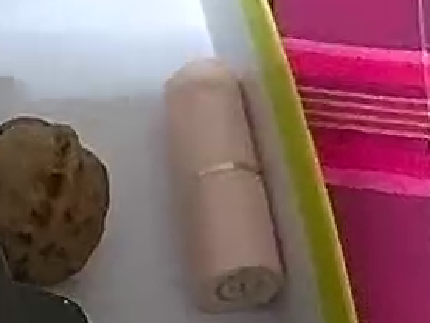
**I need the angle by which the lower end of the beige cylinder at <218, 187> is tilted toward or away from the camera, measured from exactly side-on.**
toward by 34°

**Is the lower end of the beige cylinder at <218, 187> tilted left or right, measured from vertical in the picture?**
right

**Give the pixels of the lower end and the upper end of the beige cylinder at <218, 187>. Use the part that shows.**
<242, 312> and <191, 62>

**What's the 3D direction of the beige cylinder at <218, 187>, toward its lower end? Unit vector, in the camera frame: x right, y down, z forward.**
(0.19, 0.80, -0.57)

